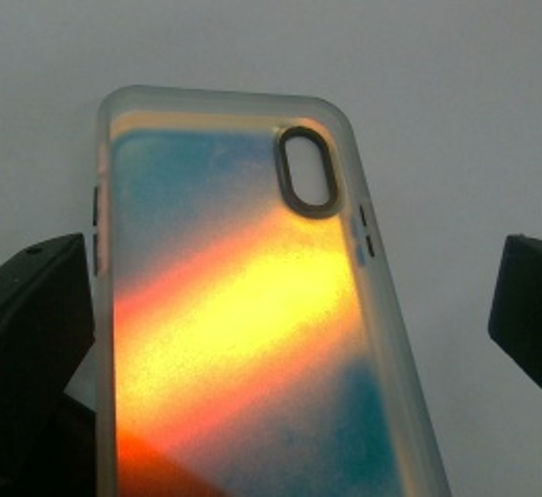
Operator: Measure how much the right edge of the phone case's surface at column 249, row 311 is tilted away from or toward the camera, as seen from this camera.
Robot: 12° away from the camera
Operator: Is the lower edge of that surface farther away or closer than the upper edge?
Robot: closer
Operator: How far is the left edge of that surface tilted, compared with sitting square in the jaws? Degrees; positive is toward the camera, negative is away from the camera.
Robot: 11
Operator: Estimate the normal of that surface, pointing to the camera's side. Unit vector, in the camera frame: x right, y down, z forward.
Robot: [0.25, -0.38, -0.89]
